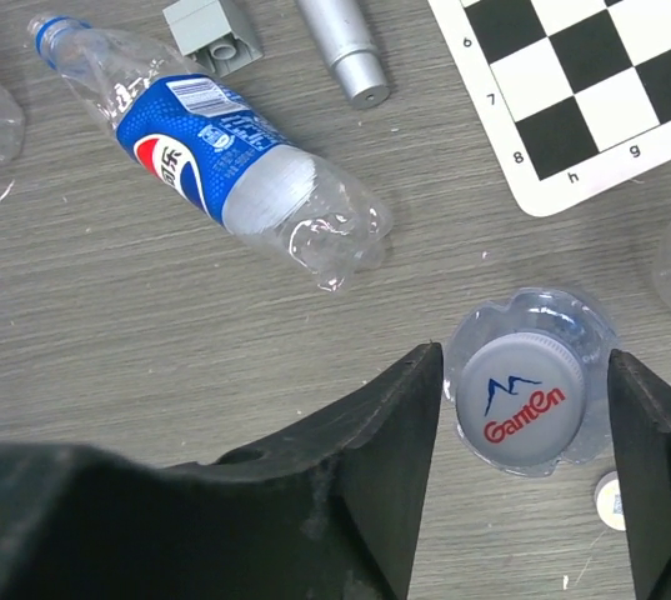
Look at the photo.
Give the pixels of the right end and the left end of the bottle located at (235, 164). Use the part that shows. (378, 267) and (33, 19)
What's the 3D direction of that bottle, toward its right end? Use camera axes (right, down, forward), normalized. [0.72, 0.56, -0.41]
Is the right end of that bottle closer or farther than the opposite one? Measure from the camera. closer
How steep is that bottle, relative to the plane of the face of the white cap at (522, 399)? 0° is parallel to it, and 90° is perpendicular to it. 11 degrees
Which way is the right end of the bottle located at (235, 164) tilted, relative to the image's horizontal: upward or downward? down
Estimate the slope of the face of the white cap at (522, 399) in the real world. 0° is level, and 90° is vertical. 6 degrees
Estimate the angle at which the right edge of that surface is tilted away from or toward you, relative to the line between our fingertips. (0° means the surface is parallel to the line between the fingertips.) 1 degree away
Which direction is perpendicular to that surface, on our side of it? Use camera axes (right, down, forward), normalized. [-0.32, 0.05, -0.95]
